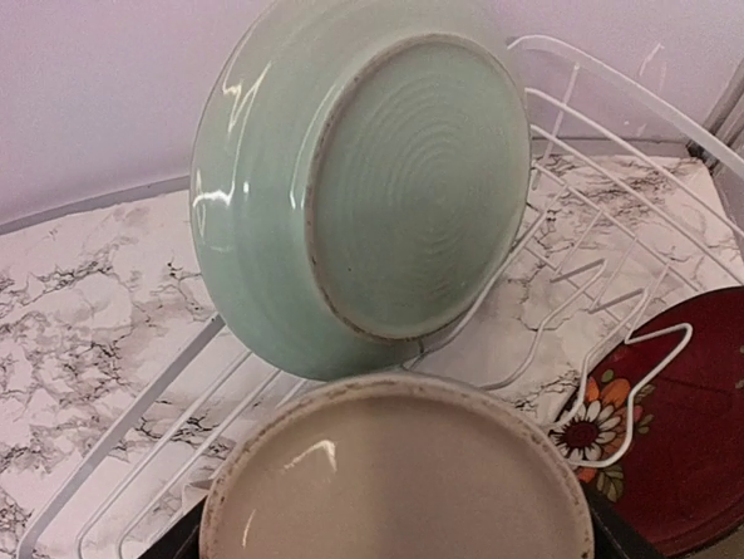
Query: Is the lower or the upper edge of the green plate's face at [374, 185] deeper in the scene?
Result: Lower
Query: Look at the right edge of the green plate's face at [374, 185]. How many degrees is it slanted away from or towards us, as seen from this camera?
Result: Away by 41 degrees
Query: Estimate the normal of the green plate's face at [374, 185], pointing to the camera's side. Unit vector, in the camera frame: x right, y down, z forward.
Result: (0.63, 0.44, -0.64)
